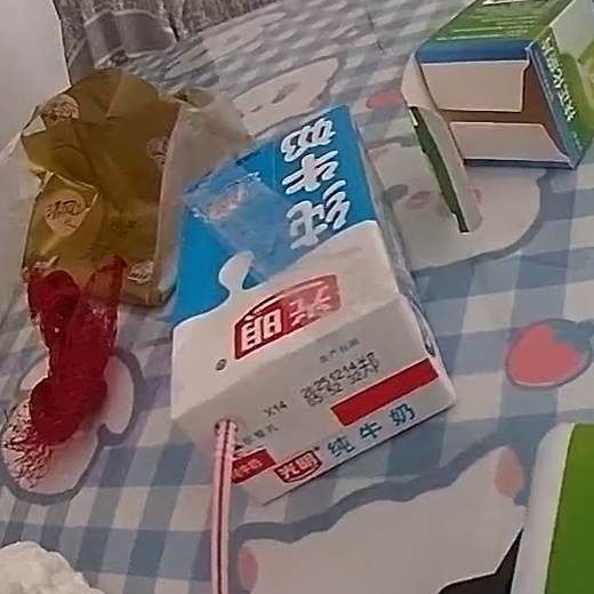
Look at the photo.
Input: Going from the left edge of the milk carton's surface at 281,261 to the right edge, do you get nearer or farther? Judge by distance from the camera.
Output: Nearer
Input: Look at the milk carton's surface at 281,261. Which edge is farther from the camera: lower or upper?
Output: Upper
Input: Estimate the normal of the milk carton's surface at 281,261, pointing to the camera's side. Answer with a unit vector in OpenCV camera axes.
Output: [-0.47, -0.68, -0.57]
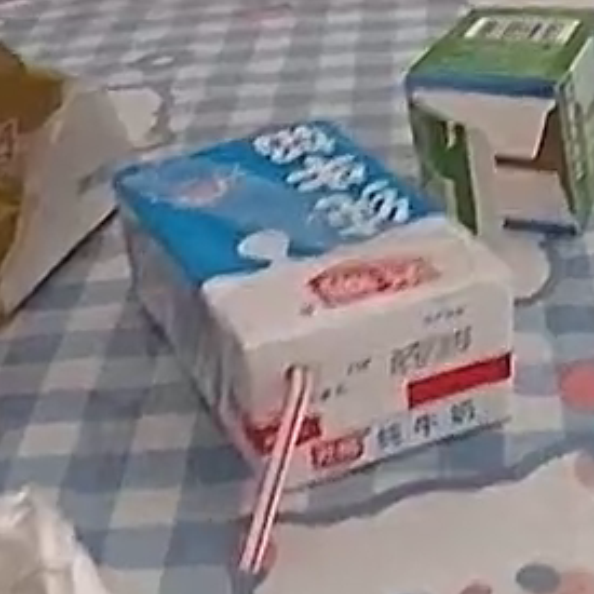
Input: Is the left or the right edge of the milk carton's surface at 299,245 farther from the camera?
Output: Left
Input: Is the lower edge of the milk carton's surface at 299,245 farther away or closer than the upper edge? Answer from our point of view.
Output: Closer
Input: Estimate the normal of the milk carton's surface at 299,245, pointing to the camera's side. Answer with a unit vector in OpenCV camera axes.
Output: [-0.11, -0.86, -0.50]
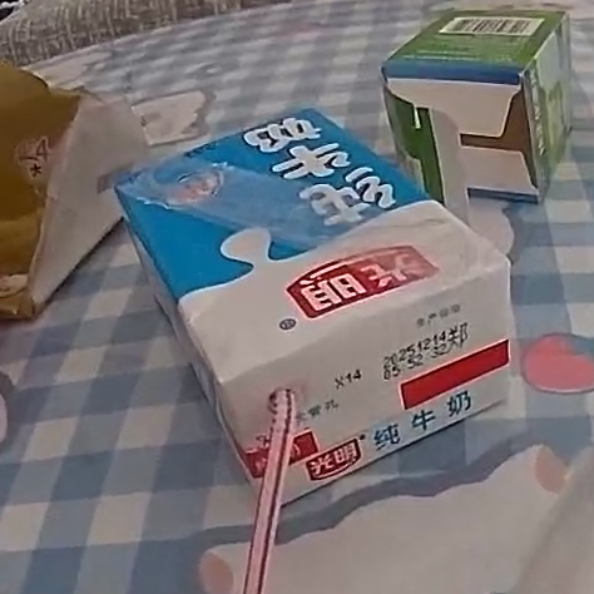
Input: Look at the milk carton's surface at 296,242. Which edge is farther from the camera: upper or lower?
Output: Upper
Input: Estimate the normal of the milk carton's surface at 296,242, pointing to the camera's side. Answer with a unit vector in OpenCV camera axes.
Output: [-0.18, -0.79, -0.59]
